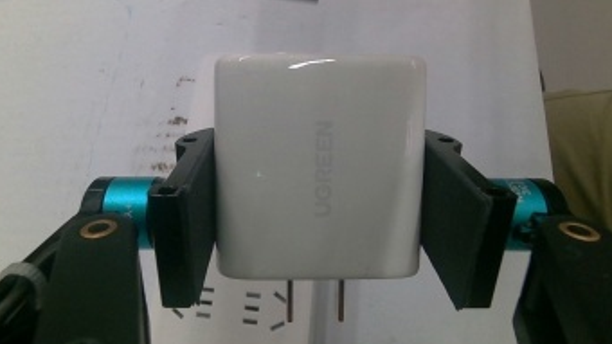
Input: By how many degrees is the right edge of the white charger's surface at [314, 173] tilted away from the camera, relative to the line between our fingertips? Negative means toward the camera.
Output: -1
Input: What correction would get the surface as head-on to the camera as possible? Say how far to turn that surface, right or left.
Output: Turn it 4 degrees left.
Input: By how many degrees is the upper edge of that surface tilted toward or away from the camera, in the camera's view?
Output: 7 degrees toward the camera.
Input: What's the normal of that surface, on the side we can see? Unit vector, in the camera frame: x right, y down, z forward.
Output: (0.05, 0.12, -0.99)
